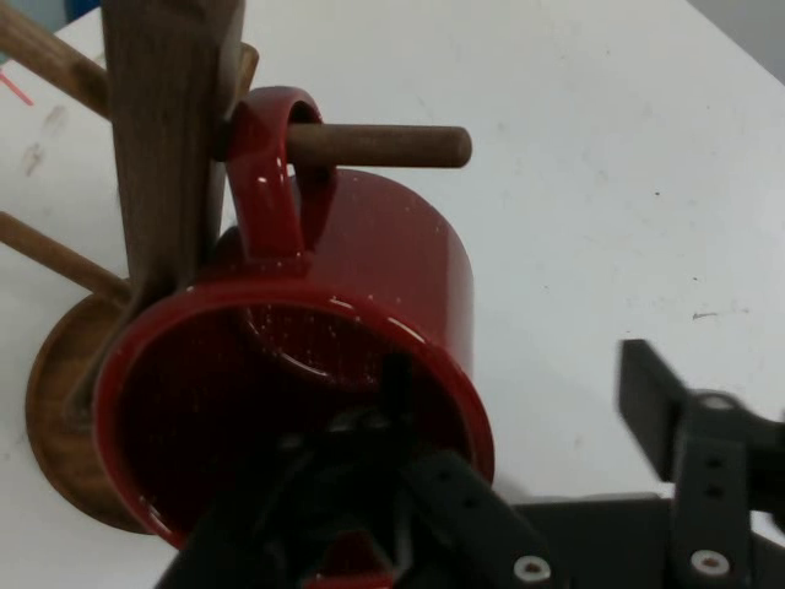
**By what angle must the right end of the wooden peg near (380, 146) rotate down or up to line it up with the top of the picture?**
turn it 1 deg up

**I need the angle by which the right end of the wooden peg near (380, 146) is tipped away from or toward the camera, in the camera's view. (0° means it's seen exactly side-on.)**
19 deg toward

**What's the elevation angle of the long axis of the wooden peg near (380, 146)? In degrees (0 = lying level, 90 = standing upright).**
31 deg

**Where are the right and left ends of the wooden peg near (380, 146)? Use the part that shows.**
(471, 148) and (287, 144)

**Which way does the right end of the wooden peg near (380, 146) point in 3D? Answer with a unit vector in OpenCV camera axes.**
(0.95, 0.08, -0.30)

